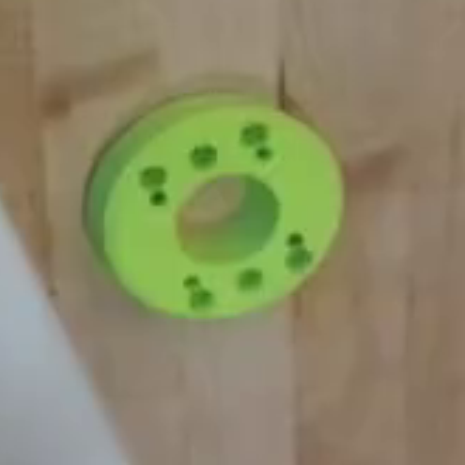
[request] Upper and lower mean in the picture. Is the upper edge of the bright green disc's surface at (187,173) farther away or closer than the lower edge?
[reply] closer
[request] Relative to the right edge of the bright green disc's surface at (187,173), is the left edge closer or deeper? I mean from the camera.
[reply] closer
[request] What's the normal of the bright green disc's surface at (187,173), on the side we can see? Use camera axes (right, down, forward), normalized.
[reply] (0.49, 0.43, -0.76)
